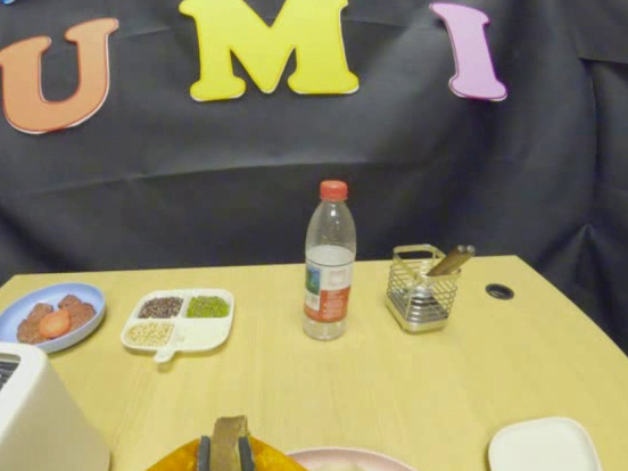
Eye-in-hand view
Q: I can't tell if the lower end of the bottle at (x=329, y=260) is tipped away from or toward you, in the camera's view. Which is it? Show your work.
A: Ends: lower (x=321, y=339); upper (x=334, y=180)
Axis, upper to lower (right, down, forward): x=-0.05, y=0.97, z=0.24
Result: Away from me.
